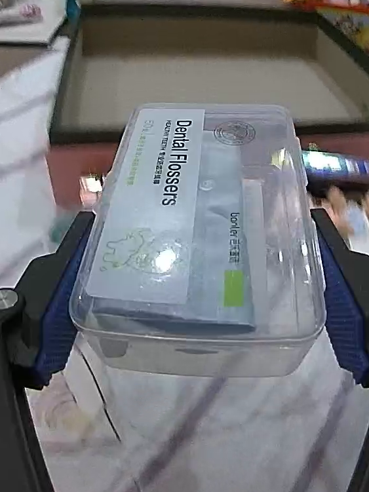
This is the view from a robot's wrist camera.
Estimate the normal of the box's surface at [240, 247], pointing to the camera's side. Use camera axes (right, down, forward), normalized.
[0.06, -0.51, -0.86]
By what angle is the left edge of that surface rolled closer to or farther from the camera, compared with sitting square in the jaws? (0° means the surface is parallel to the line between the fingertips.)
closer by 4 degrees
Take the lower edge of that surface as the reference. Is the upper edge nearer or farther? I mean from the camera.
farther
